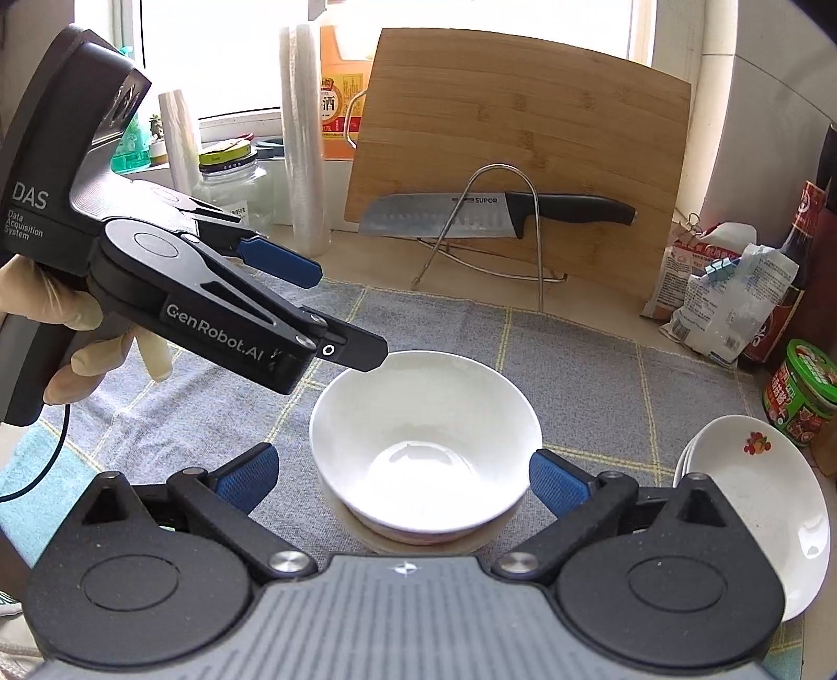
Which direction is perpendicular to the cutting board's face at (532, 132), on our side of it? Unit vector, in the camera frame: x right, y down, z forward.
(-0.32, 0.27, -0.91)
